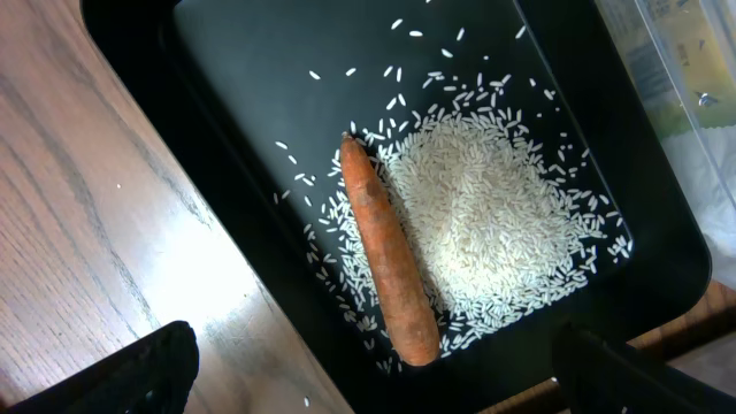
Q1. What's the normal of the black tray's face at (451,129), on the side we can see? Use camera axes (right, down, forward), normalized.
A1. [-0.05, 0.21, -0.98]

